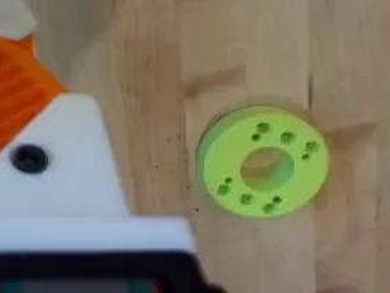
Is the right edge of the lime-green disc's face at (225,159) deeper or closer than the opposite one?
deeper

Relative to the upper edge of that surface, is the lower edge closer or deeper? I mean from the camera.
deeper

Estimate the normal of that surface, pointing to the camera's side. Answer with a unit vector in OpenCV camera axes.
[0.31, 0.44, -0.84]

